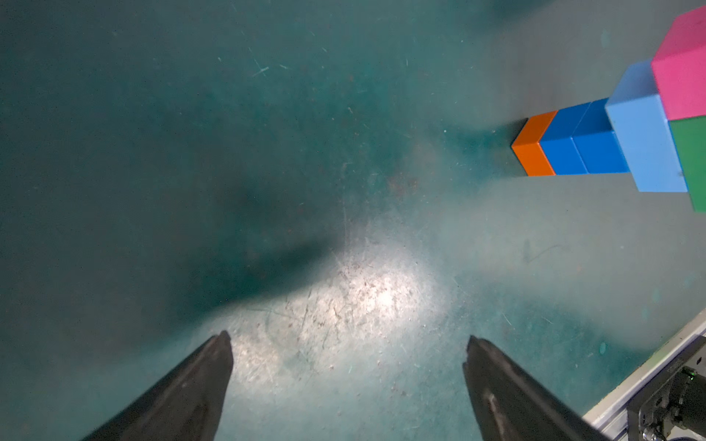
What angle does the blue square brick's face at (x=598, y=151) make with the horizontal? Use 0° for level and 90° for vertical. 85°
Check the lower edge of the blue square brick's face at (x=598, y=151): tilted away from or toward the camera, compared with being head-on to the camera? away
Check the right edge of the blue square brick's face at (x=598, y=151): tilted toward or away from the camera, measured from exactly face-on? toward
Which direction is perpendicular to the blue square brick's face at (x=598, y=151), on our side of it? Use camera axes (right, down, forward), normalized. [-0.74, 0.66, -0.14]
